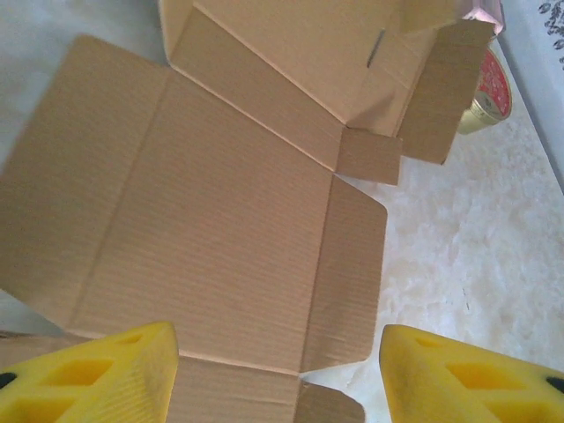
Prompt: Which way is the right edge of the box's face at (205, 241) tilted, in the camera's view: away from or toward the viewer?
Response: away

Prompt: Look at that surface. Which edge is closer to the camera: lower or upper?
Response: lower

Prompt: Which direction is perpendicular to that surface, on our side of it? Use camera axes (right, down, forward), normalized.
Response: x=0.52, y=-0.22, z=-0.83

